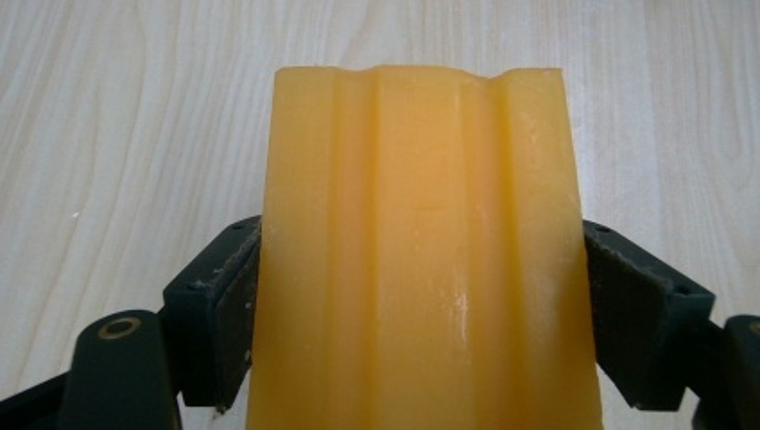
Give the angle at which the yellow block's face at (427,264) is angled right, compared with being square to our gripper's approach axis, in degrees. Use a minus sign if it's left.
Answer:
0
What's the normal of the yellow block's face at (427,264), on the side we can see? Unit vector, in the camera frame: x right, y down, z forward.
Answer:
[0.00, -0.23, -0.97]
